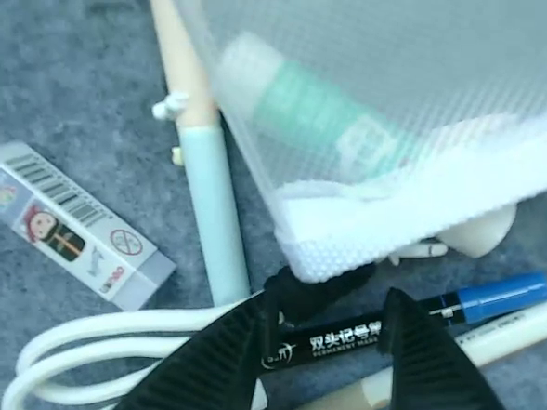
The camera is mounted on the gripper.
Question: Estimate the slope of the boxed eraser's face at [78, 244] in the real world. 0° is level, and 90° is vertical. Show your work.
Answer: Normal (right, down, forward): (-0.15, 0.31, -0.94)
Up: (-0.17, 0.30, -0.94)
Result: 1°.

